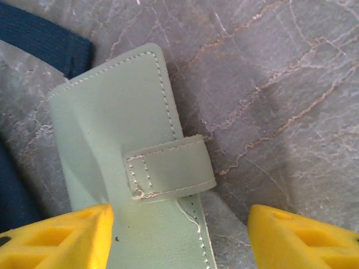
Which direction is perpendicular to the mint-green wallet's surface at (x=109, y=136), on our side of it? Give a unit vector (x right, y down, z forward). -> (-0.35, 0.08, -0.93)
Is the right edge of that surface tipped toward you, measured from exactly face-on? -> Yes
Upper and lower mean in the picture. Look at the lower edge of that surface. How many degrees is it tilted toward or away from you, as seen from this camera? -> 6 degrees away from me
